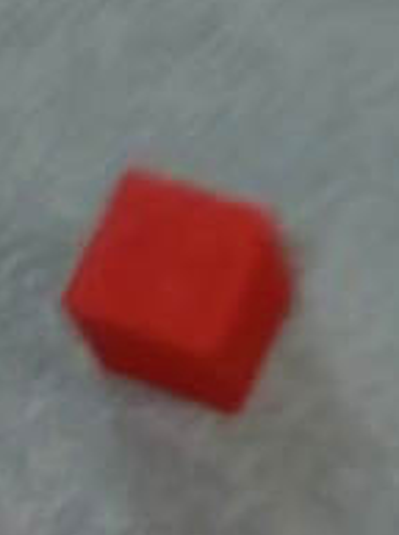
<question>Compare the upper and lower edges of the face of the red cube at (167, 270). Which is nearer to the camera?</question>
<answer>lower</answer>
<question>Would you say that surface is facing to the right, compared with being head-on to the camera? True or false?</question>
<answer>false</answer>
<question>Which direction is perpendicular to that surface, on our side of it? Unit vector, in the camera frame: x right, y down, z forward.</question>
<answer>[-0.17, -0.45, -0.88]</answer>
